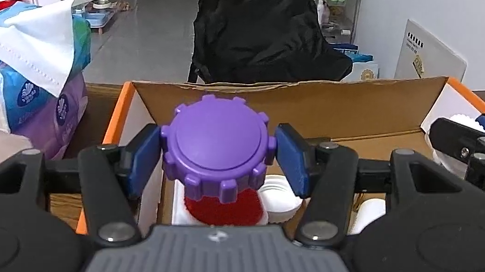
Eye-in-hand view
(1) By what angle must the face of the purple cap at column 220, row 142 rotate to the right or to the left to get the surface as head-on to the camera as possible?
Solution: turn it to the left by 3°
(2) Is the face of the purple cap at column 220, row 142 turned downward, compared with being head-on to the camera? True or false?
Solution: false
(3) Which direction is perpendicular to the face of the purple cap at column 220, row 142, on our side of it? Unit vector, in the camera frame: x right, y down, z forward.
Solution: [0.09, -0.59, -0.80]
